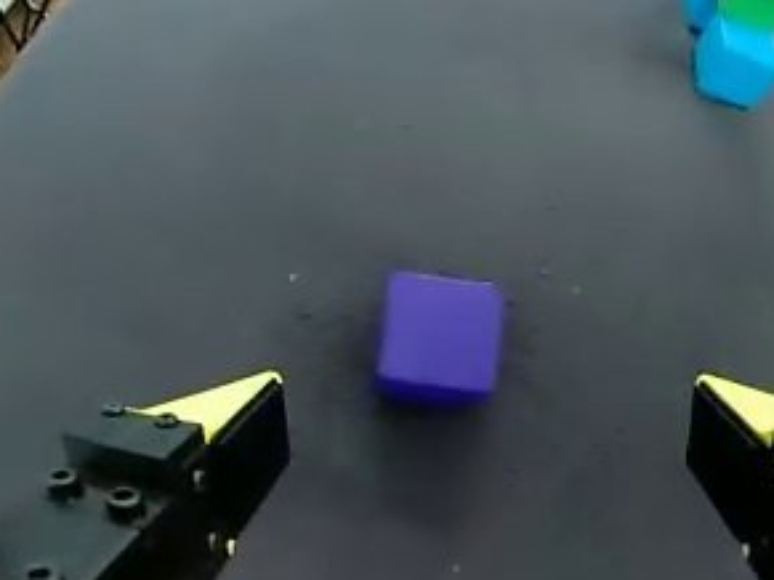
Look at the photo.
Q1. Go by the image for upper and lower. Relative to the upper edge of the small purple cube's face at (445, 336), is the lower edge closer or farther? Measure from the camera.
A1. closer

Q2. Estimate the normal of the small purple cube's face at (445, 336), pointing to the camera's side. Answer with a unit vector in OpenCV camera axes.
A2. x=0.01, y=-0.37, z=-0.93

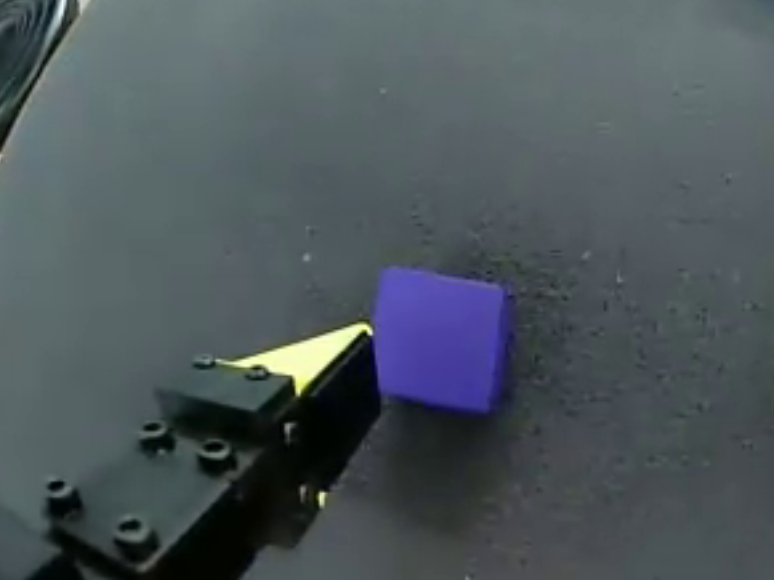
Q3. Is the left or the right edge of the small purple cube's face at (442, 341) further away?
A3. the left edge

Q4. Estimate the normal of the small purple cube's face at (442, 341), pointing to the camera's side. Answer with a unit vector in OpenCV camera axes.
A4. x=-0.25, y=-0.22, z=-0.94

